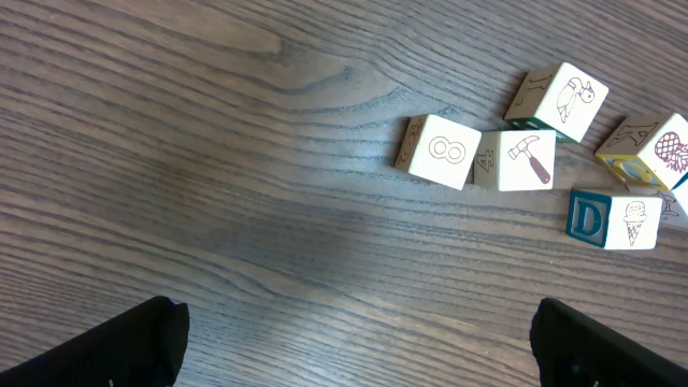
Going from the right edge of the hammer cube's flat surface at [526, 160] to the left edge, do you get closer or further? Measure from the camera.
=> Closer.
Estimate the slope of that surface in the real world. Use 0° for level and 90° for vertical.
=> 1°.
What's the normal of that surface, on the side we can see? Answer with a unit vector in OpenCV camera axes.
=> (0.10, 0.15, -0.98)
